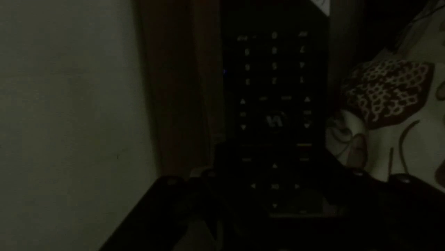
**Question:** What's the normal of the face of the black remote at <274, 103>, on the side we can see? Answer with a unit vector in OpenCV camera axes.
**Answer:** x=-0.14, y=0.06, z=-0.99

